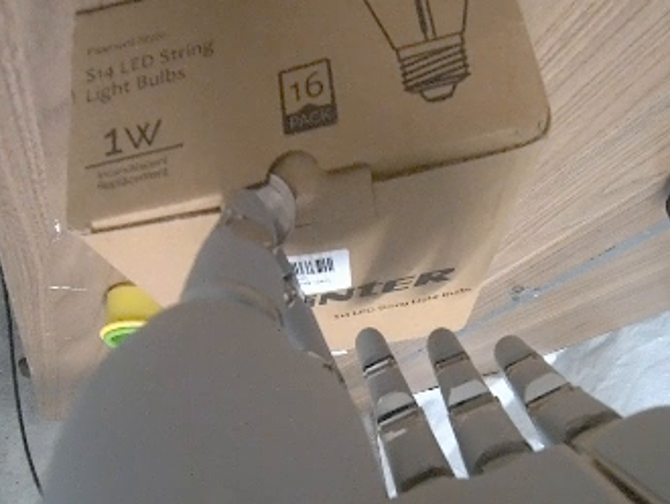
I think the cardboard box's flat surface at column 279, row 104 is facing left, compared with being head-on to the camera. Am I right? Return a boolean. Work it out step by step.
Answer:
Normal (right, down, forward): [-0.11, -0.45, -0.89]
Result: true
